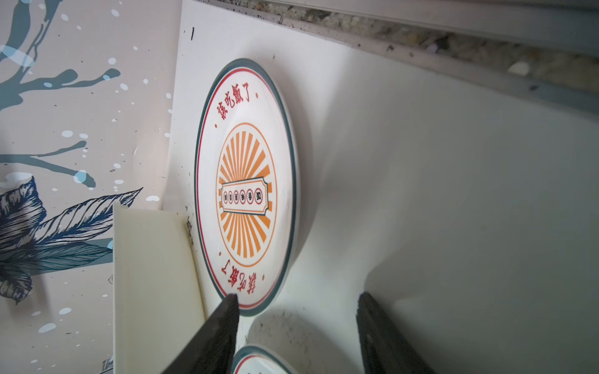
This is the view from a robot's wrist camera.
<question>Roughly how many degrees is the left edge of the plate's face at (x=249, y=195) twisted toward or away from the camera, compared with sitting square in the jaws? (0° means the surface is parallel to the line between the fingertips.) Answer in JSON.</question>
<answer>{"direction": "away", "degrees": 49}</answer>
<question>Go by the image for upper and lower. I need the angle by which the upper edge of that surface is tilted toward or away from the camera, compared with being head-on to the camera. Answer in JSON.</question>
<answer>{"direction": "toward", "degrees": 4}</answer>
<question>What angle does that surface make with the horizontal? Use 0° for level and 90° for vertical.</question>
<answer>1°</answer>
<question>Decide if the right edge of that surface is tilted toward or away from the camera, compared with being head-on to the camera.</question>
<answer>toward</answer>
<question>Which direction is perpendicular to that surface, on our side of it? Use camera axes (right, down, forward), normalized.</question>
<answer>x=-0.75, y=0.01, z=-0.66</answer>
